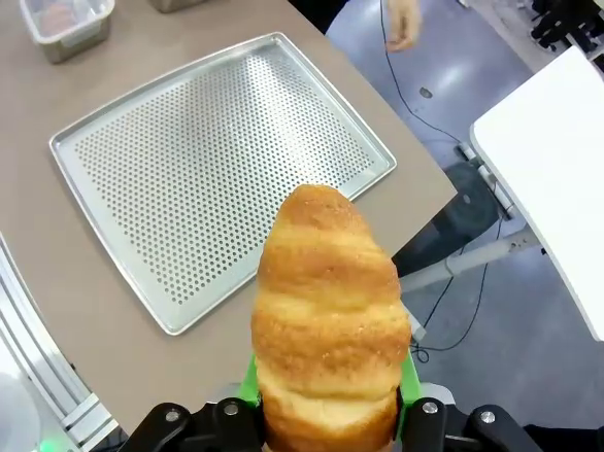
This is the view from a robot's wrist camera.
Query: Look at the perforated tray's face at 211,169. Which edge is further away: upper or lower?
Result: Upper.
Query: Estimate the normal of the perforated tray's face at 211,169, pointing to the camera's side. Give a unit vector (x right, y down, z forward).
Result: x=0.30, y=-0.33, z=-0.89
